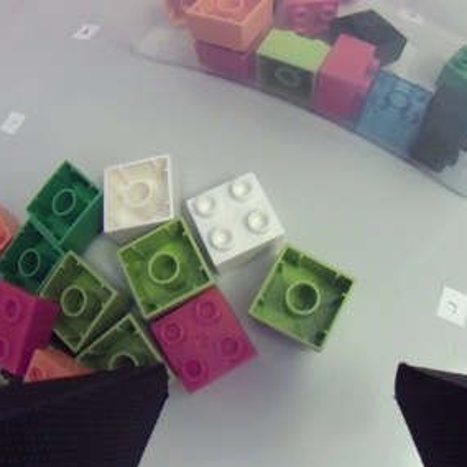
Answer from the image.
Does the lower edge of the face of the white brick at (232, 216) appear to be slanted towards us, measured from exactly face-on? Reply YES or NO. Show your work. Normal (right, down, forward): x=-0.07, y=-0.31, z=-0.95
Result: YES
